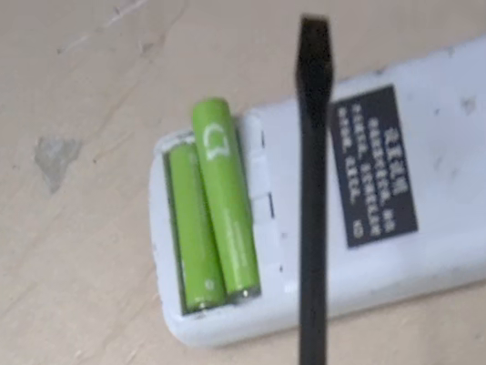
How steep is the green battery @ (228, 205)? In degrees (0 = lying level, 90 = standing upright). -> 3°.
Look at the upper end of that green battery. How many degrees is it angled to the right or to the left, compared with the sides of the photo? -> Left by 10°.
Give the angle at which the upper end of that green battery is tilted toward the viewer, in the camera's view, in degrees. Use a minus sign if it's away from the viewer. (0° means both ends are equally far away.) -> -32
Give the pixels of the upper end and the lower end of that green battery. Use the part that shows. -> (209, 98) and (244, 298)
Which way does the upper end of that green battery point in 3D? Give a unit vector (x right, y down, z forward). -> [-0.16, -0.83, 0.54]
